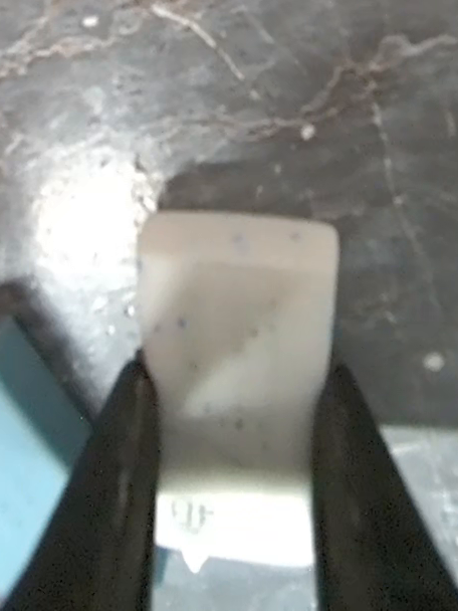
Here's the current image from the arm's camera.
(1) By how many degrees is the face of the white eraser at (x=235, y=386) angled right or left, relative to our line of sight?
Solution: Left by 7 deg
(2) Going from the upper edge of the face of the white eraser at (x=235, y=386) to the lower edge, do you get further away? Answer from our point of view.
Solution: Yes
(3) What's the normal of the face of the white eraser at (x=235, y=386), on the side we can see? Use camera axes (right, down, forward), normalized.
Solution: (-0.12, 0.44, -0.89)
